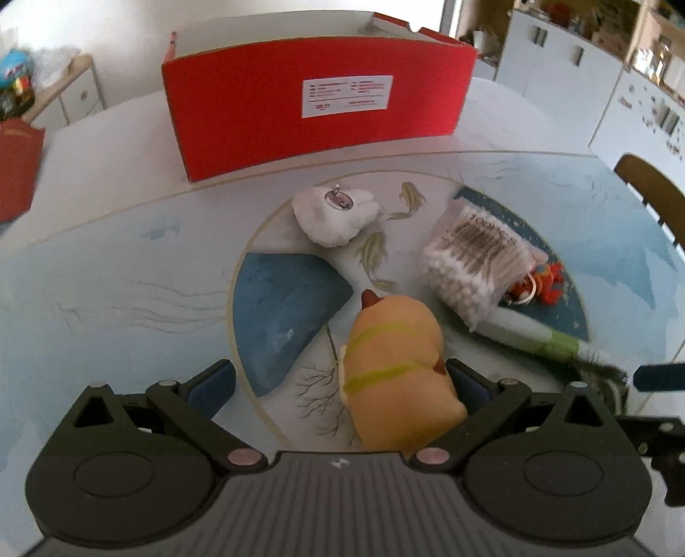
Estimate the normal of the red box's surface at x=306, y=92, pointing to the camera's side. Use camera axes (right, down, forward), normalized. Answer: [0.40, 0.79, -0.47]
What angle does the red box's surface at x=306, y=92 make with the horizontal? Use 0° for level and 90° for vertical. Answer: 87°
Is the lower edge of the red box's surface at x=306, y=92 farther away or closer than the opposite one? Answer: Farther away
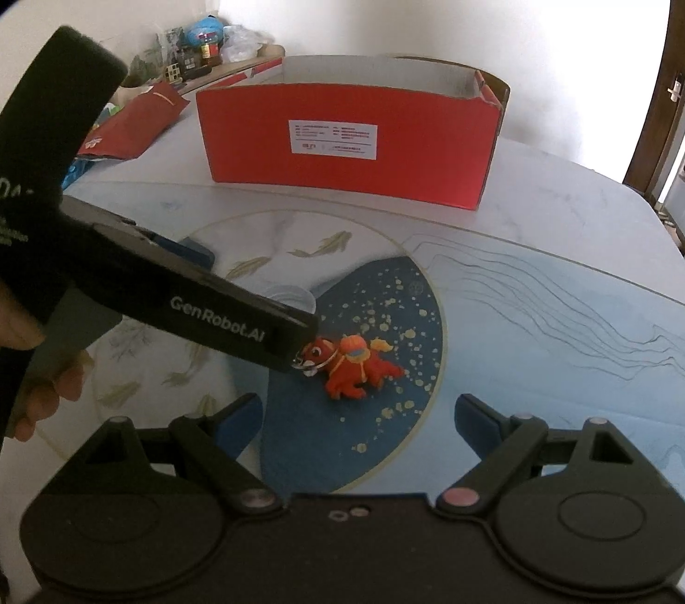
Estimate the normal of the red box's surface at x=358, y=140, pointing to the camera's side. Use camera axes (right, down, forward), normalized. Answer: [-0.25, 0.76, -0.60]
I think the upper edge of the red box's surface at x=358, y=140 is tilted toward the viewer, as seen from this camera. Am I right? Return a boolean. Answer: True
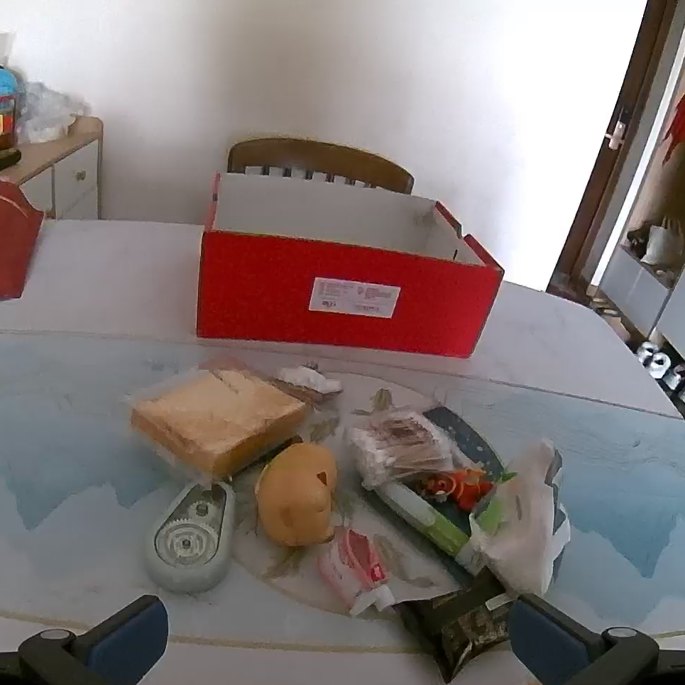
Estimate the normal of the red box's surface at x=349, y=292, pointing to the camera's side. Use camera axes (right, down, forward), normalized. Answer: [0.14, 0.59, -0.80]
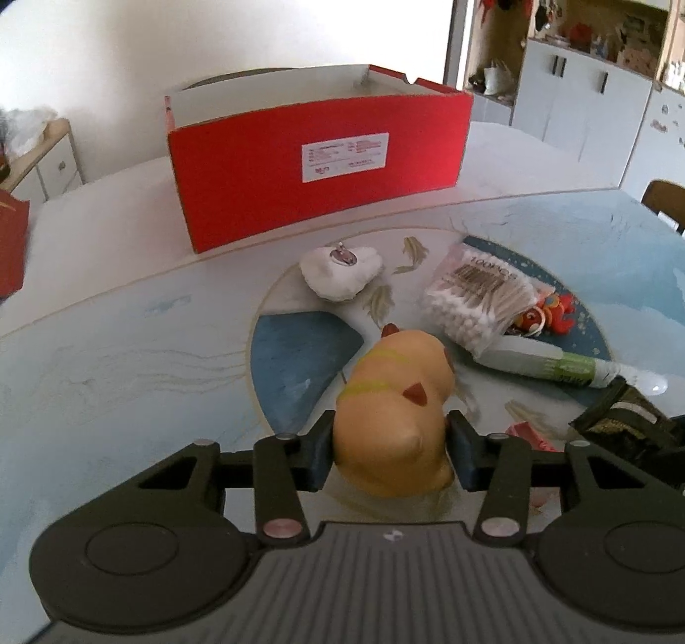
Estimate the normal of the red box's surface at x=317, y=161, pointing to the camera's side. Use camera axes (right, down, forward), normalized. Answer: [0.45, 0.68, -0.58]
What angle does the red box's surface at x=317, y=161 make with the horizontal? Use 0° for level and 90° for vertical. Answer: 86°
